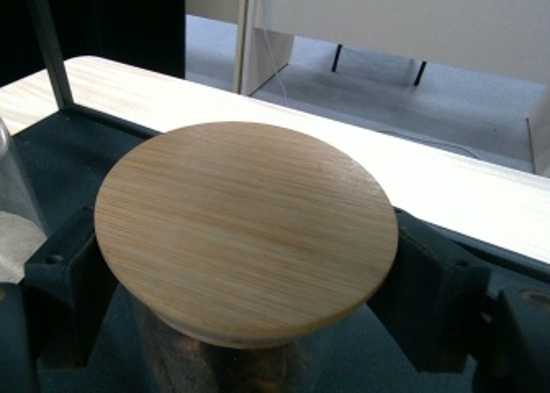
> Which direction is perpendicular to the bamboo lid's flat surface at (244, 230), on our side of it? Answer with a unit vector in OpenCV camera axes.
[0.14, -0.71, -0.69]
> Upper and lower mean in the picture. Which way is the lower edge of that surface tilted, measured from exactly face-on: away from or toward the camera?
toward the camera
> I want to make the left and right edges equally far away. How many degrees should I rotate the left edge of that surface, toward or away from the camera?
turn it away from the camera by 7 deg
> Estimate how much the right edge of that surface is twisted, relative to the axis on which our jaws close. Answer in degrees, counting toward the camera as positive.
0
